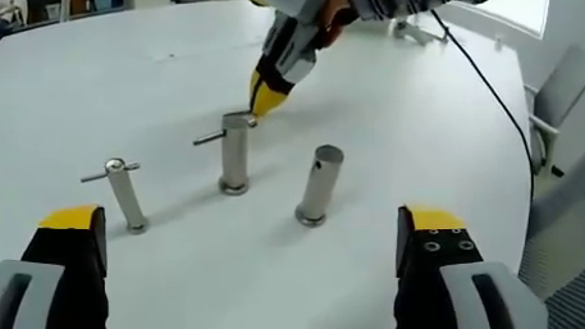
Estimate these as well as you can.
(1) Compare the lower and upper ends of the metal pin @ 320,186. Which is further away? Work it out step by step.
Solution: Ends: lower 307,226; upper 331,145
Axis, upper to lower (right, down, forward): [-0.13, 0.74, 0.66]
Result: Lower.
